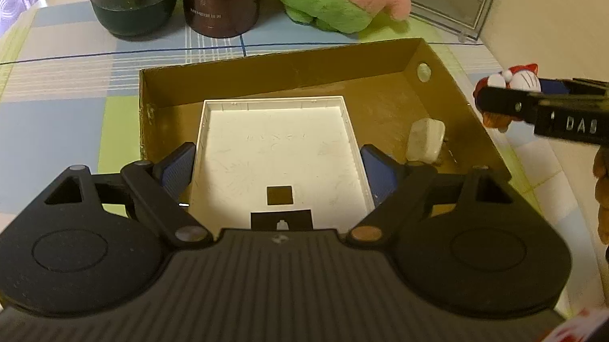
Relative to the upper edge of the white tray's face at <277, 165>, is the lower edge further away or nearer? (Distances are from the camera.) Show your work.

Normal (right, down, forward): (0.00, -0.55, -0.84)
Result: Nearer.

